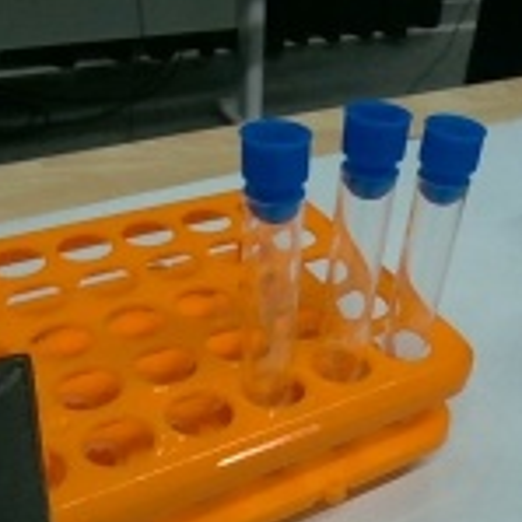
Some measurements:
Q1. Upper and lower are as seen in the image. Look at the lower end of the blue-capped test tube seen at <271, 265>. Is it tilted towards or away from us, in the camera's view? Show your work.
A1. Ends: lower <265, 404>; upper <278, 120>
Axis, upper to lower (right, down, forward): (-0.03, 0.82, 0.57)
Result: away from us

